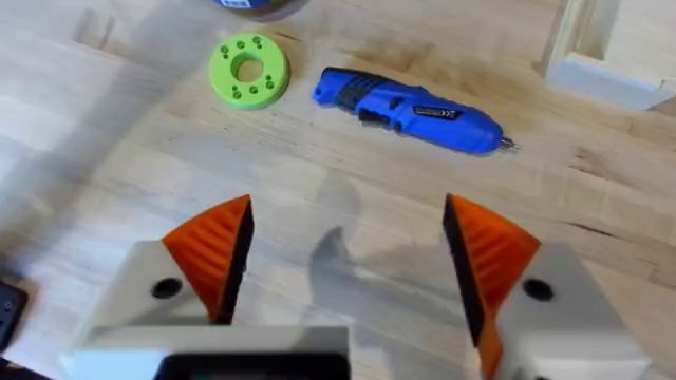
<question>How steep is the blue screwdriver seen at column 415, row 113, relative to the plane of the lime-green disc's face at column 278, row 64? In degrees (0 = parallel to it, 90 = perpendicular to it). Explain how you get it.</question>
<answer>Ends: right column 517, row 149; left column 318, row 78
Axis, left to right (right, down, forward): [0.91, 0.37, -0.17]
Other normal: [-0.05, -0.13, -0.99]
Result: 4°.</answer>
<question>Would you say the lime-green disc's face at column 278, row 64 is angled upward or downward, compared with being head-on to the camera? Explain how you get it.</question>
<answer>Normal (right, down, forward): [-0.05, -0.13, -0.99]
Result: Upward.</answer>
